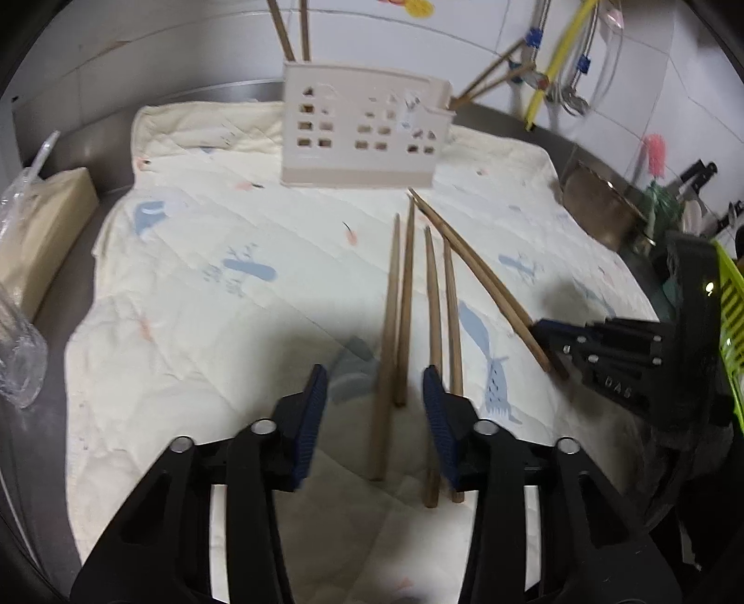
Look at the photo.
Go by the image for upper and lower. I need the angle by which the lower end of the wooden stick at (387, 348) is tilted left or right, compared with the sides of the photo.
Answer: 5° left
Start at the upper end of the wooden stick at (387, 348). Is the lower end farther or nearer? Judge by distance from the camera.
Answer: nearer
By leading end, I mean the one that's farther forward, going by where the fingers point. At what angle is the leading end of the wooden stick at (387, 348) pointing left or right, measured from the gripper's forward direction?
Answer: 7° right
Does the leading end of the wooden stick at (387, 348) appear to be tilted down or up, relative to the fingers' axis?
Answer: up
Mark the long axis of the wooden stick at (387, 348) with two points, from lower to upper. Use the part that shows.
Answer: (375, 480) and (398, 214)
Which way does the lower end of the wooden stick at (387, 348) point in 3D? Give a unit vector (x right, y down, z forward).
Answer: x=-0.10, y=0.74, z=-0.66
